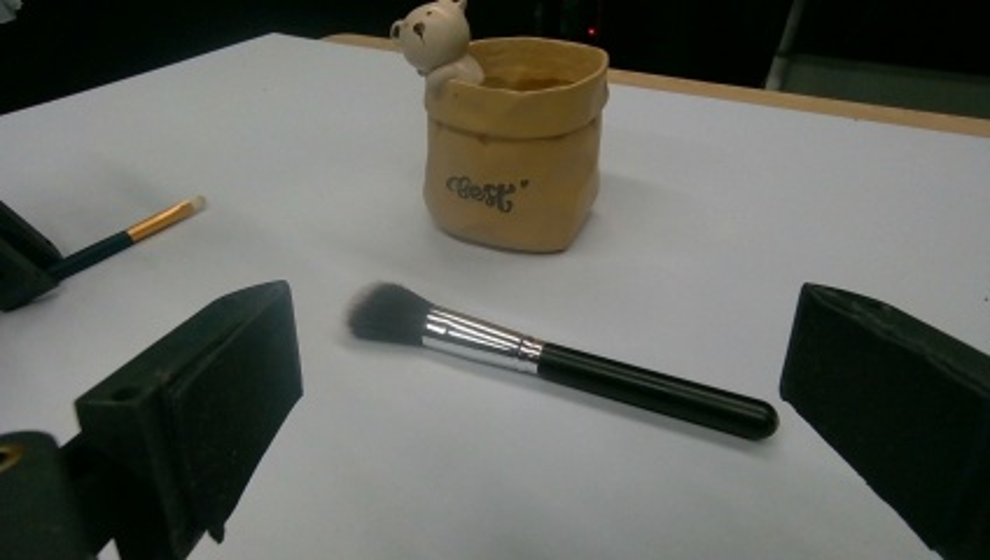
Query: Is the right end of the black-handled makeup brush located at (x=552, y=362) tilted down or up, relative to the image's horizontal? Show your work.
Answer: Ends: right (x=777, y=428); left (x=353, y=303)
Result: Down.
